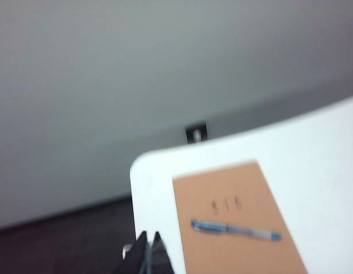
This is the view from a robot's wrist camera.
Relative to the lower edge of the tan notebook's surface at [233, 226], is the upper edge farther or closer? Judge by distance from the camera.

Farther

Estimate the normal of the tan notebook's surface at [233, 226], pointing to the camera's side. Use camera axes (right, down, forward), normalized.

[-0.17, -0.69, -0.70]

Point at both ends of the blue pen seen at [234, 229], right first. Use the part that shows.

[281, 236] and [191, 223]

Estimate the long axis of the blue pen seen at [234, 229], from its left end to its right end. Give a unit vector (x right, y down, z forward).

[0.97, 0.05, -0.26]

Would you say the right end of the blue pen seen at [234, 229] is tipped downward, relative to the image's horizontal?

Yes

